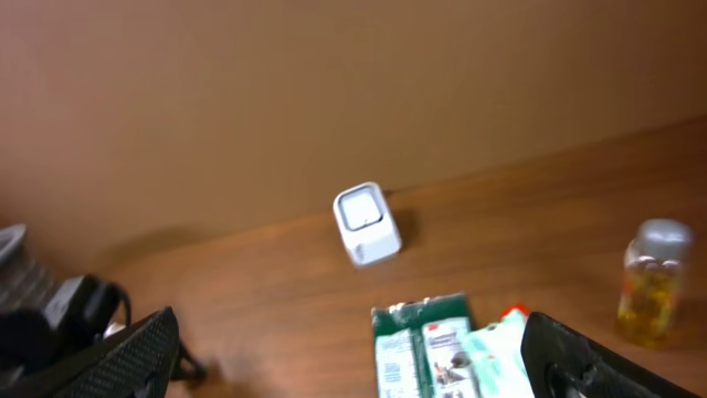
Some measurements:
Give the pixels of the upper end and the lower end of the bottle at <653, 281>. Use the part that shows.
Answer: <665, 218> and <642, 345>
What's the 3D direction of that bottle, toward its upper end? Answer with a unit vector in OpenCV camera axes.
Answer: (-0.30, -0.81, -0.51)
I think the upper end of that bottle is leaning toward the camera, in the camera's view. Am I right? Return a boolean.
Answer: True
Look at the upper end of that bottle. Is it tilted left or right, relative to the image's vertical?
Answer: Right.
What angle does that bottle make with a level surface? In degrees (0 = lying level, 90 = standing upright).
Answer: 84 degrees.
